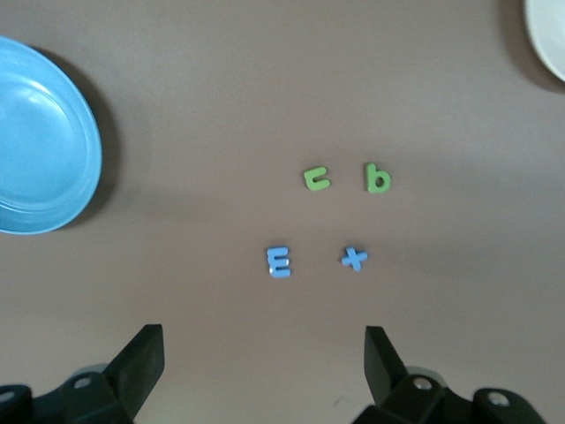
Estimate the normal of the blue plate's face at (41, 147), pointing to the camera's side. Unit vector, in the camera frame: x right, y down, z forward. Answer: (-0.03, 0.26, -0.97)
